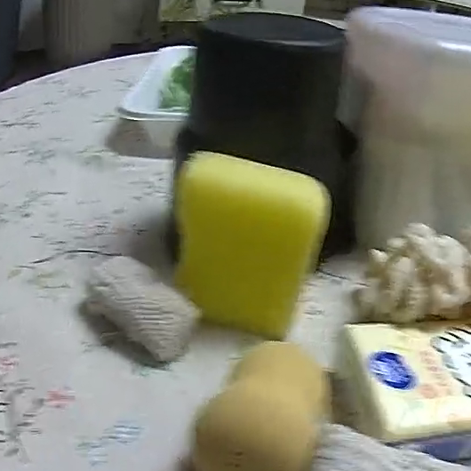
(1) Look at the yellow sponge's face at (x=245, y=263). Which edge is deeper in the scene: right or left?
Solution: the left edge
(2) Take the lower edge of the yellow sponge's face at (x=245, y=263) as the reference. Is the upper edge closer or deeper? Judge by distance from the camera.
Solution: closer
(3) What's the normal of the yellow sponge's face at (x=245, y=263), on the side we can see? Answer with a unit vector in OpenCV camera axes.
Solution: [-0.20, 0.45, -0.87]
